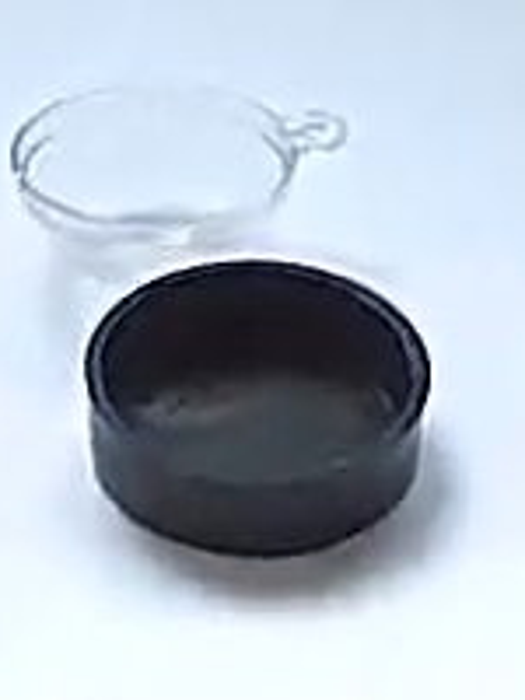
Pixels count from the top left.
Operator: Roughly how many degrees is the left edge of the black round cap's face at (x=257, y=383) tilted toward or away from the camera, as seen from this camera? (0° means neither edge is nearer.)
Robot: 0 deg.
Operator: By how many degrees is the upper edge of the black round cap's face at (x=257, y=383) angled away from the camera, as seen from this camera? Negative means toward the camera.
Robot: 39
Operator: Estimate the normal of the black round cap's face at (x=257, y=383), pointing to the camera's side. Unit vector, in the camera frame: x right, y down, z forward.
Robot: x=0.00, y=-0.64, z=-0.77
